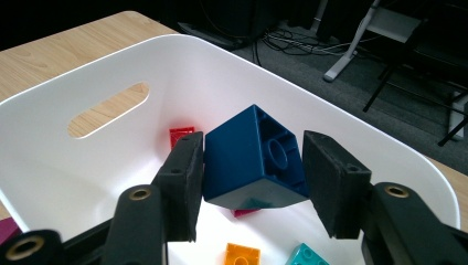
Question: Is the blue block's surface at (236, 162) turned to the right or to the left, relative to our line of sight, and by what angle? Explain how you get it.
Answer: Normal (right, down, forward): [-0.59, -0.41, -0.69]
Result: left by 38 deg

